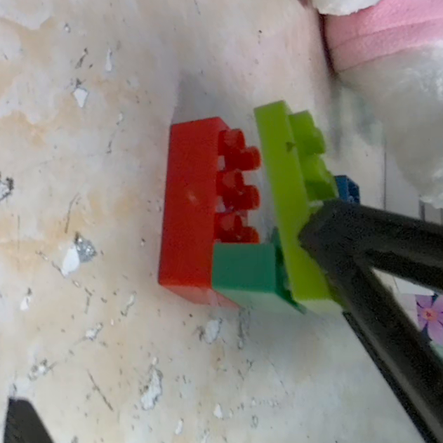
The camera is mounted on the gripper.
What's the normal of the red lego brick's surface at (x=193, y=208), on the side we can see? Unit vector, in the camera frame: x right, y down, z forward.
[-0.39, -0.26, -0.89]
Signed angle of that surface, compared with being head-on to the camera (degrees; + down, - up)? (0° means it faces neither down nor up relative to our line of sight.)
-18
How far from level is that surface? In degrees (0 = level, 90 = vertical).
89 deg
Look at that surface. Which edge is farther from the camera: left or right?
left
